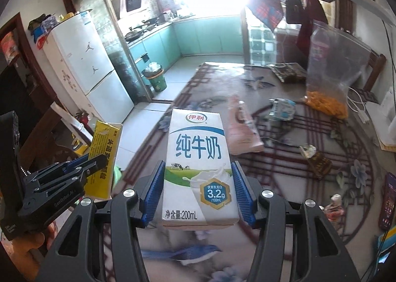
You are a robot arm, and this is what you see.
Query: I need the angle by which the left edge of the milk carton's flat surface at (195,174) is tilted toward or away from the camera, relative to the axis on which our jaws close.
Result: Toward by 6°
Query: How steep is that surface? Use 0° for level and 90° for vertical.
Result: 19°
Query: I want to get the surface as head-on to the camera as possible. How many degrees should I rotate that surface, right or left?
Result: Turn it left by 7°
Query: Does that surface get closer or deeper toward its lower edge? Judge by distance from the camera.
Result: Closer
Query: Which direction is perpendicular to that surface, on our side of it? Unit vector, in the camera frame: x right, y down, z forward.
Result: [0.11, -0.65, -0.75]
